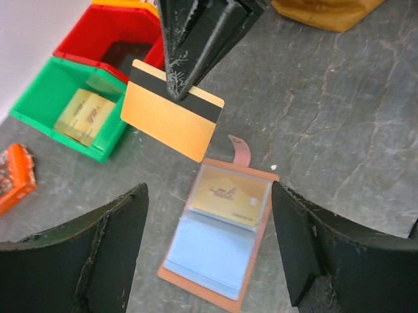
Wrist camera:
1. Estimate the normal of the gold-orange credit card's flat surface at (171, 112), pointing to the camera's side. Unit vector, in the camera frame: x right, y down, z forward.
[-0.36, 0.21, -0.91]
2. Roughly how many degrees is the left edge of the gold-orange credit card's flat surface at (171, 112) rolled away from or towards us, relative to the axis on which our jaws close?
21 degrees away from us
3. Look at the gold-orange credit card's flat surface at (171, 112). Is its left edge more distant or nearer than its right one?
more distant
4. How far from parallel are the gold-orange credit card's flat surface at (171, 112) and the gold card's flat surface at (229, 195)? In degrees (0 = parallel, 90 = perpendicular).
35 degrees
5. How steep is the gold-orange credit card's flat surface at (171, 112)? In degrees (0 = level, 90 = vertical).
35 degrees
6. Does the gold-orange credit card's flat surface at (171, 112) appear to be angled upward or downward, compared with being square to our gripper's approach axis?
upward
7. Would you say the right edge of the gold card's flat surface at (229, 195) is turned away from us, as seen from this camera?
nope
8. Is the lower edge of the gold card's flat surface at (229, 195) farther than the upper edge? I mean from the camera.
nope
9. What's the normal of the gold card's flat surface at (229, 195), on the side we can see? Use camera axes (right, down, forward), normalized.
[-0.32, -0.38, -0.87]
